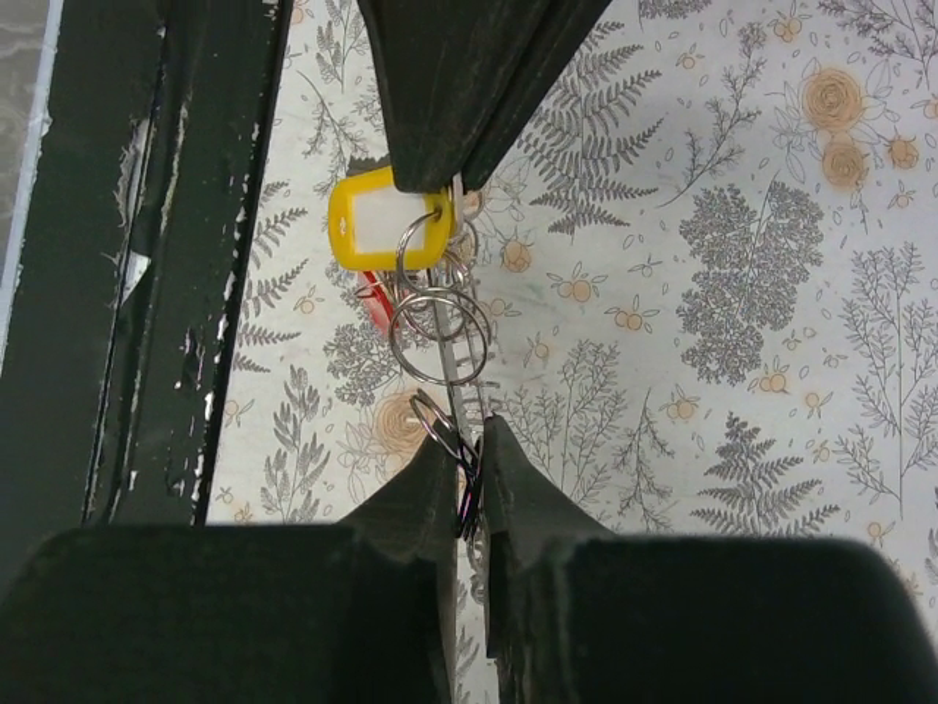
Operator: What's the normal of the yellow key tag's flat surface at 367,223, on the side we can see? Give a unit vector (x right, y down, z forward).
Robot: x=-0.54, y=0.12, z=-0.83
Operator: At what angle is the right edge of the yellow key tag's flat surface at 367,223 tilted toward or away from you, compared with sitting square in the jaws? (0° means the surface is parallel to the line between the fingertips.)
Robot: toward by 32°
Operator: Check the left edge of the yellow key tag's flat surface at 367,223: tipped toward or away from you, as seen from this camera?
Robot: away
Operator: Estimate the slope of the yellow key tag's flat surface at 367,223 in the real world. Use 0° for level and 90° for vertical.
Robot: 36°
